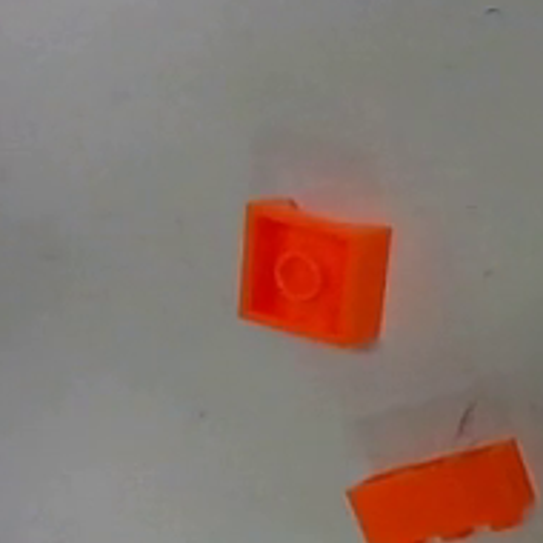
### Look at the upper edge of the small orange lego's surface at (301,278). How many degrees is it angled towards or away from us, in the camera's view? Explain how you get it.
Normal (right, down, forward): (-0.48, 0.13, -0.87)
Result: 8 degrees towards us

